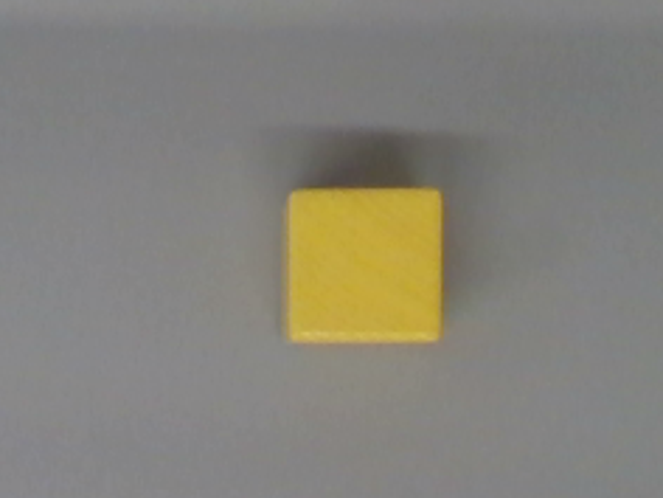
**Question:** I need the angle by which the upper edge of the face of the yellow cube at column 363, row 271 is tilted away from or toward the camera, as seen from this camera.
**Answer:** 3° away from the camera

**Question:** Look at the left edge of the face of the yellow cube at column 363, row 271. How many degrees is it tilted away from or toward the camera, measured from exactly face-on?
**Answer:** 6° toward the camera

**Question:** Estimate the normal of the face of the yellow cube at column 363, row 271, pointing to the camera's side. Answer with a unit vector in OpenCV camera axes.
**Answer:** x=0.09, y=-0.06, z=-0.99

